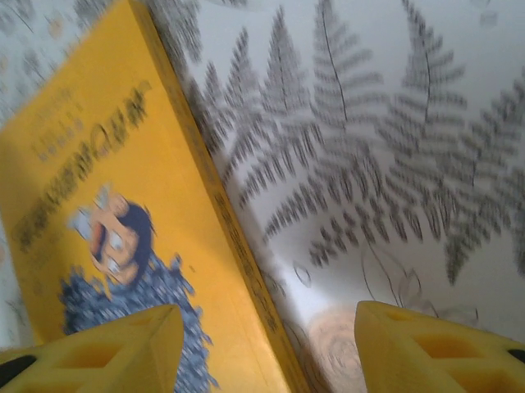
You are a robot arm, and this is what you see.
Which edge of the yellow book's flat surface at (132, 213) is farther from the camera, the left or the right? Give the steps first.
Normal (right, down, forward): (-0.45, -0.04, -0.89)
Result: the left edge

